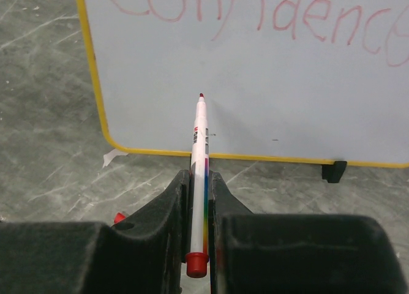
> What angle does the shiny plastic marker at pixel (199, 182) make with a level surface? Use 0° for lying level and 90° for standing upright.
37°.
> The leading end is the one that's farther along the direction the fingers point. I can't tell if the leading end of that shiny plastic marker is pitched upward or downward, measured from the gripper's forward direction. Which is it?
Down.
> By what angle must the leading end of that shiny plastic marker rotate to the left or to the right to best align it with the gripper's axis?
Turn it right by 1°.
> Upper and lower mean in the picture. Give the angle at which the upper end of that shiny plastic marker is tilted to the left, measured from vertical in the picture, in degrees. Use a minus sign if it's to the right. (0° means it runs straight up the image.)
-2
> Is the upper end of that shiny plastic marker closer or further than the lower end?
Further.
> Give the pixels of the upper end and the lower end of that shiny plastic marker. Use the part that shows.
(201, 94) and (196, 277)
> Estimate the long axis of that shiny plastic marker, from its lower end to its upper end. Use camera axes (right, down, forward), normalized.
(0.01, -0.64, 0.76)
